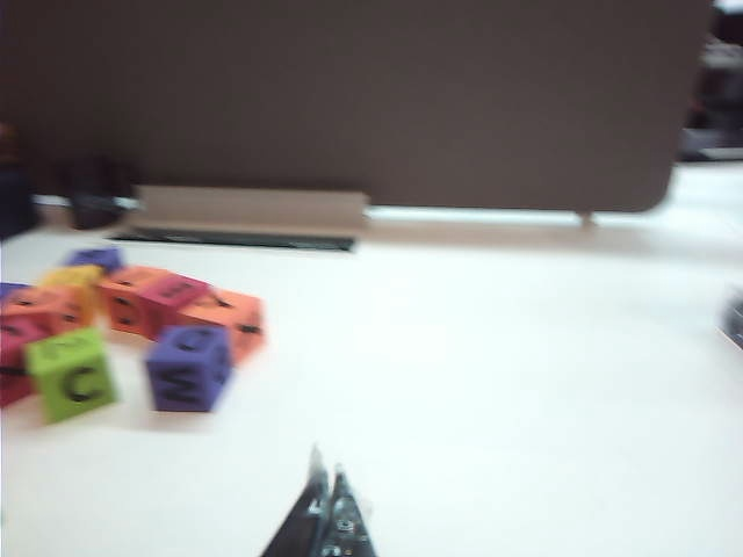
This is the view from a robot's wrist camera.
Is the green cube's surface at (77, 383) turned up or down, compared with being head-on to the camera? down
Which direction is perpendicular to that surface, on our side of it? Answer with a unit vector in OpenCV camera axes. (0.54, 0.39, -0.75)
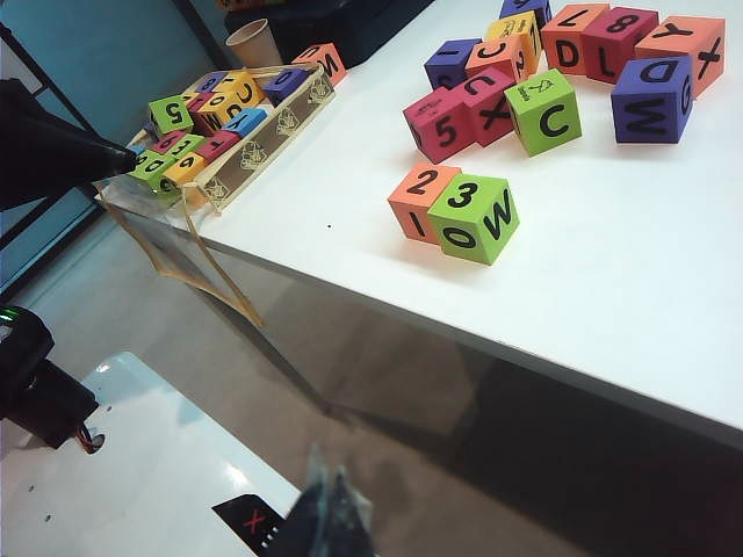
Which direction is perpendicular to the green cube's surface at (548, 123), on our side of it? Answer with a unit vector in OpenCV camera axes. (0.06, 0.70, -0.71)
